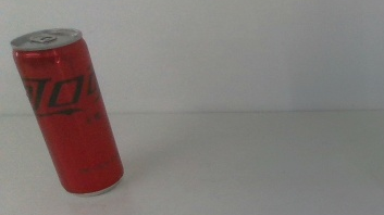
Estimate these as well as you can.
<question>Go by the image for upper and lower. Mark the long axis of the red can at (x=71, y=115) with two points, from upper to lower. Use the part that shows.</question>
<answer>(x=41, y=30) and (x=99, y=193)</answer>
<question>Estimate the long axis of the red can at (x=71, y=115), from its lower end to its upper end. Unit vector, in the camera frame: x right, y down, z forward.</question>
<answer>[-0.17, -0.89, -0.42]</answer>
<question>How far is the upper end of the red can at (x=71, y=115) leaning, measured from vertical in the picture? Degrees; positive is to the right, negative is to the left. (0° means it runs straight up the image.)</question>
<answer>-19</answer>
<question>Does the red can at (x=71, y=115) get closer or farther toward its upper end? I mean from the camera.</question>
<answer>closer</answer>
